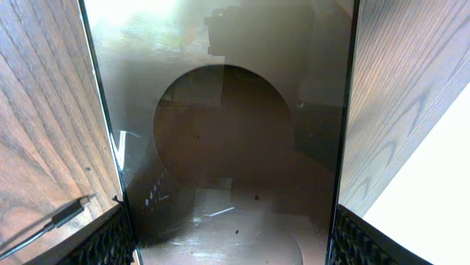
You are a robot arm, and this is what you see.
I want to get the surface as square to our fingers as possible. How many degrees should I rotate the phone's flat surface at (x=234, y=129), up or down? turn it 10° down
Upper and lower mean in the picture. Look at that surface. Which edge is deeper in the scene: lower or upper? lower
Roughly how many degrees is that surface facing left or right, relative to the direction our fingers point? 3° left
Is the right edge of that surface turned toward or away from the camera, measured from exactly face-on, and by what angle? 4° toward
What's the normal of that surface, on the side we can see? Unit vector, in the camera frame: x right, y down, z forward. (-0.06, 0.27, -0.96)
